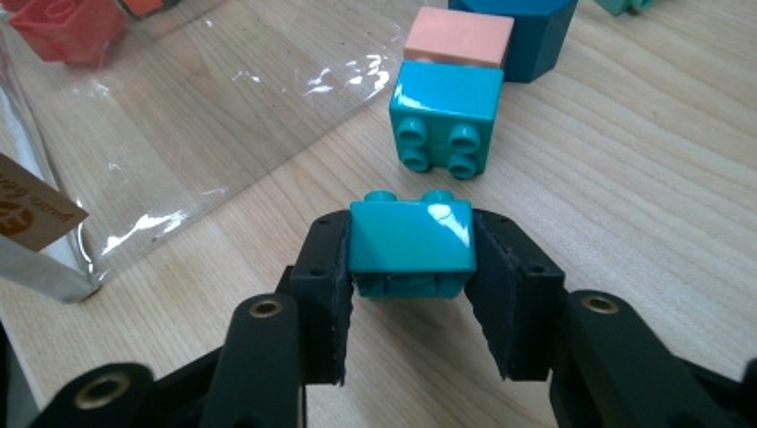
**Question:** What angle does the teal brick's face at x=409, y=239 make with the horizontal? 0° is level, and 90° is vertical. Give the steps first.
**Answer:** Normal (right, down, forward): (-0.05, -0.35, -0.94)
Up: (-0.15, -0.39, -0.91)
Result: 6°

